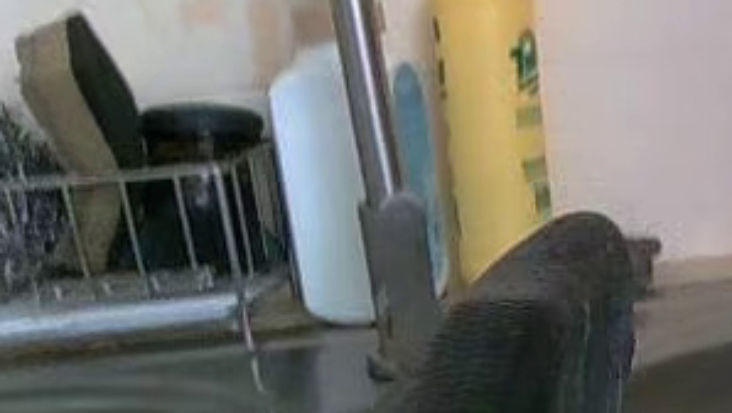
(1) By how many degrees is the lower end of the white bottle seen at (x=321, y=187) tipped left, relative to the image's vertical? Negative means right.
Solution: -7
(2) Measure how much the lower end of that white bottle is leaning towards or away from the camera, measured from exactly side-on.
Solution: 8 deg away from the camera.
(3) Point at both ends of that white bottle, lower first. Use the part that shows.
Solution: (x=337, y=328) and (x=305, y=46)
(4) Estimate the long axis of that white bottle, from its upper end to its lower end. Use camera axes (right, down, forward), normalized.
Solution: [0.11, 0.98, 0.15]
